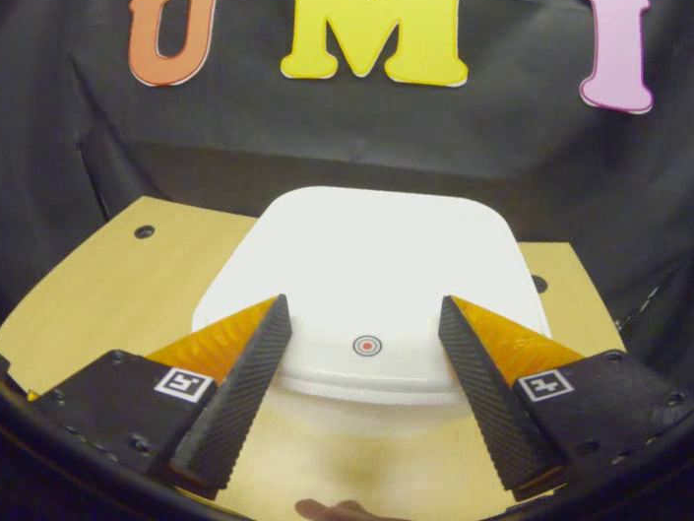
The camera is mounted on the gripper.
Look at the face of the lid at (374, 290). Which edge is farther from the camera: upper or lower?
upper
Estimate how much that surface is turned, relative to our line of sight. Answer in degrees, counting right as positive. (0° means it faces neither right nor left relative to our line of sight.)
4
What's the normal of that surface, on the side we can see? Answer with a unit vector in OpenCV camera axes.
x=-0.01, y=-0.68, z=-0.74
